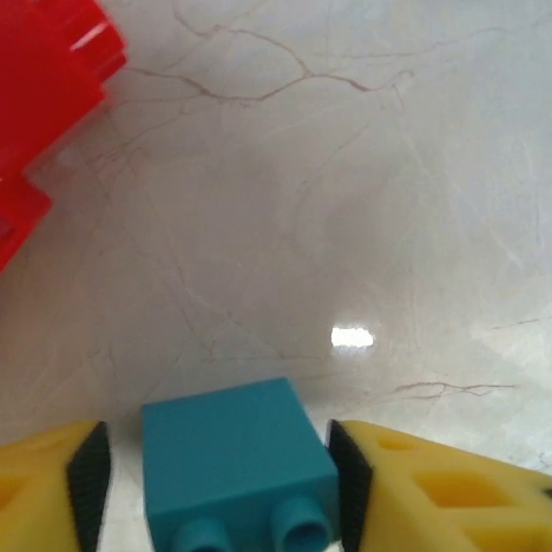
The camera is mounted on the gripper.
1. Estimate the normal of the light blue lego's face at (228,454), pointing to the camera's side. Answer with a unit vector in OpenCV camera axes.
x=-0.05, y=-0.94, z=-0.34
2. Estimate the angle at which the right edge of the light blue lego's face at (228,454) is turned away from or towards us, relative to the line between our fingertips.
Towards by 5°.
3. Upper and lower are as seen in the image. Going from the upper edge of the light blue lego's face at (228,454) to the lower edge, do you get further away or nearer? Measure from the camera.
Nearer.
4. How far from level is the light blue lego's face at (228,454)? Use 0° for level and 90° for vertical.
89°.
